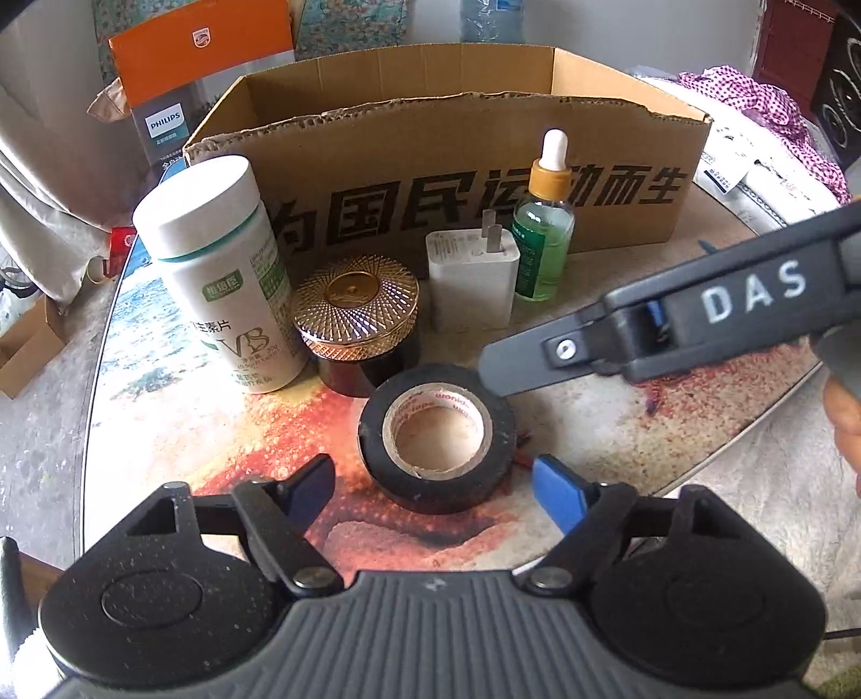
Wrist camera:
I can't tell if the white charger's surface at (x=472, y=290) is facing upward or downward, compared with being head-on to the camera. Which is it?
down
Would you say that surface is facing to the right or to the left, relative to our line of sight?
right
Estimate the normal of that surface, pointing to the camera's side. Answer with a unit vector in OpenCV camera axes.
x=0.08, y=0.76, z=-0.64
